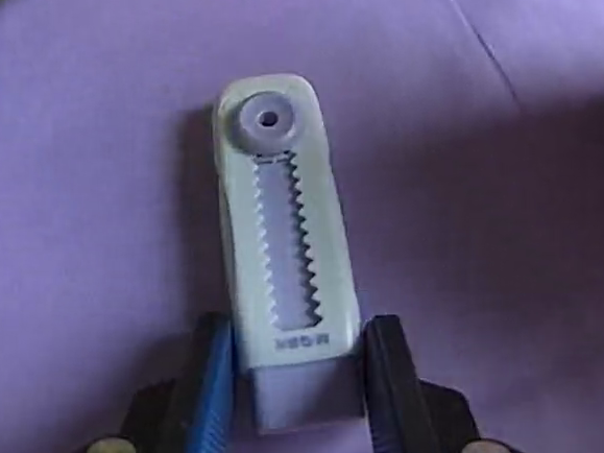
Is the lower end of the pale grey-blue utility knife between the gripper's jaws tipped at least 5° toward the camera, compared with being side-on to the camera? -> yes
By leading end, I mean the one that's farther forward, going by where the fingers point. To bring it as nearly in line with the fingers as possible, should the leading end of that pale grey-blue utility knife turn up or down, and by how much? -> turn it 48° down
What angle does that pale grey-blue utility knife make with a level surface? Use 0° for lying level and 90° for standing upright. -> 3°
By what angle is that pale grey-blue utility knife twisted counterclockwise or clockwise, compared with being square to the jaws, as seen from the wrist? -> 9° counterclockwise
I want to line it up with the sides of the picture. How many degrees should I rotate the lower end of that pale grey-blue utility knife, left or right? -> turn it 6° left
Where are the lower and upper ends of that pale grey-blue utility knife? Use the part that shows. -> (307, 429) and (268, 74)
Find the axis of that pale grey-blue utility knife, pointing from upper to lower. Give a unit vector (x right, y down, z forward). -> x=0.11, y=0.92, z=-0.37
